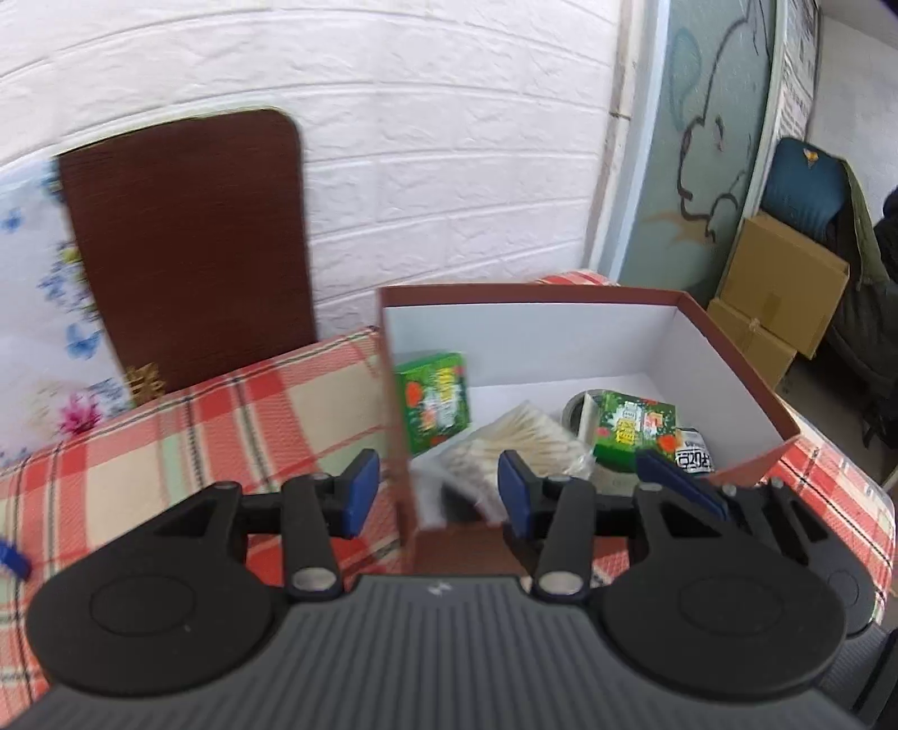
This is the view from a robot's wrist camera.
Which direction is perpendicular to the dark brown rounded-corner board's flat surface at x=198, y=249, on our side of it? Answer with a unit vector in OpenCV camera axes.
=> x=0.60, y=0.49, z=-0.63
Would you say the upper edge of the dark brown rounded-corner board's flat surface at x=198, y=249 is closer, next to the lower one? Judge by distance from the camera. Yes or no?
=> Yes
